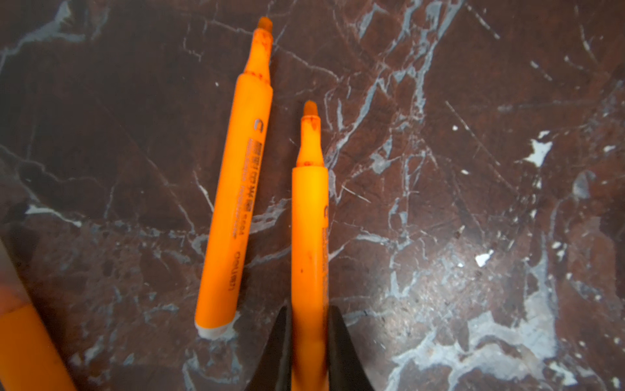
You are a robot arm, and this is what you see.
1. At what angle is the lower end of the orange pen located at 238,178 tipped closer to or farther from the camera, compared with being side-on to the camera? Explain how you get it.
Ends: lower 210,338; upper 266,17
Axis, upper to lower (right, down, forward): x=-0.18, y=0.98, z=-0.01
Result: closer by 1 degree
